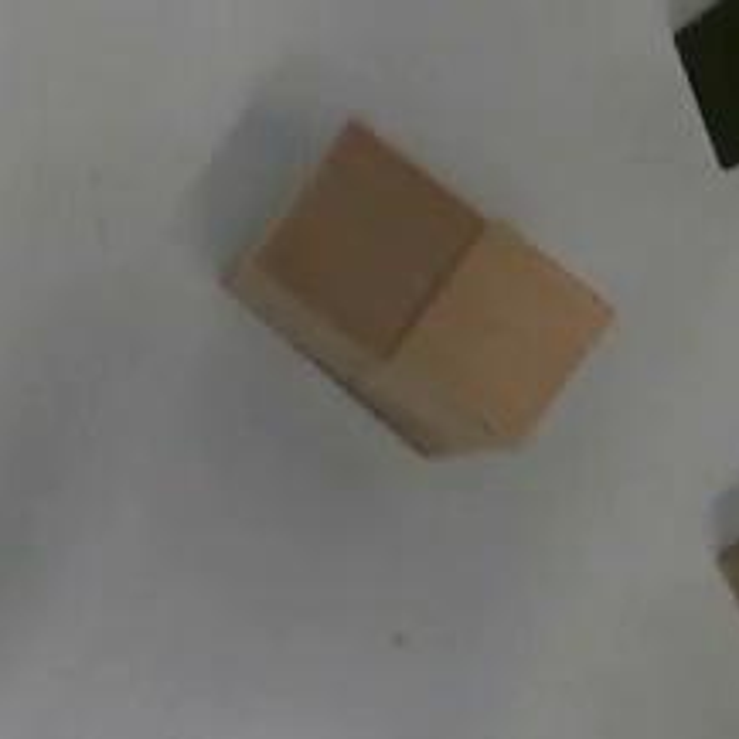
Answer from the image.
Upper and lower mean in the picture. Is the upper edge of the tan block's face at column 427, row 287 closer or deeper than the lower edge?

deeper

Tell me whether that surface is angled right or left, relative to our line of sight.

right

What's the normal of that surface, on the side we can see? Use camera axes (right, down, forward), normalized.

[0.24, -0.09, -0.97]

